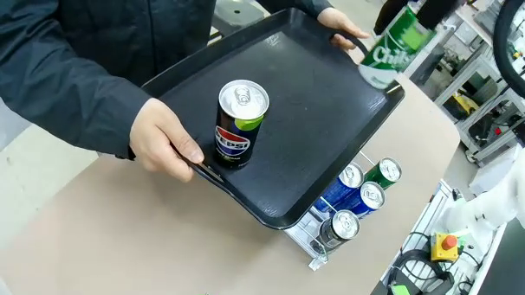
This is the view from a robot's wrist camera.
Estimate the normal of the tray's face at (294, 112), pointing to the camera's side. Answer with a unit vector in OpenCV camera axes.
(0.17, -0.47, -0.86)

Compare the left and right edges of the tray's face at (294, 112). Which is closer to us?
Left.

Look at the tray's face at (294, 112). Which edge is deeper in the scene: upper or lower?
Upper.

